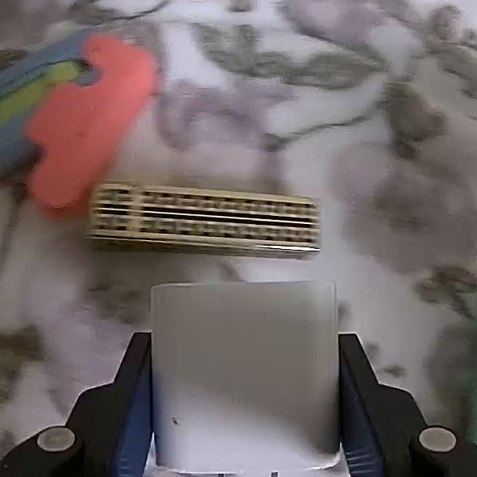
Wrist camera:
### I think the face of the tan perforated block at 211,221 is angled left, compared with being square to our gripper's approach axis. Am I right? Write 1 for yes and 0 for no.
0

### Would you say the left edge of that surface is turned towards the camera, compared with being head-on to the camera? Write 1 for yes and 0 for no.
1

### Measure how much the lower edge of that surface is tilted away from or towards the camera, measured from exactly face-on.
Towards the camera by 17 deg.

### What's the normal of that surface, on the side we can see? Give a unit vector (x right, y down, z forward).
(0.19, -0.25, -0.95)

